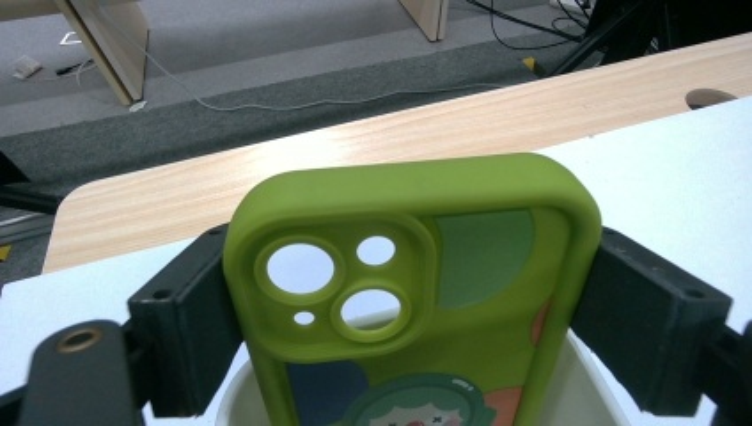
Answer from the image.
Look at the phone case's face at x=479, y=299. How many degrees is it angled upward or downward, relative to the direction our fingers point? 13 degrees down
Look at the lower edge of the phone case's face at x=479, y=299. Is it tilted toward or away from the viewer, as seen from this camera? Away
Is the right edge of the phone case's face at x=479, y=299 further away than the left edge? Yes
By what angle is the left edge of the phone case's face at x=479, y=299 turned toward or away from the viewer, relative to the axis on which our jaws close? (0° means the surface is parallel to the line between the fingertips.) 8 degrees toward
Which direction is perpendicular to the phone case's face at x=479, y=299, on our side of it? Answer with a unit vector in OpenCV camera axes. x=0.14, y=0.51, z=-0.85
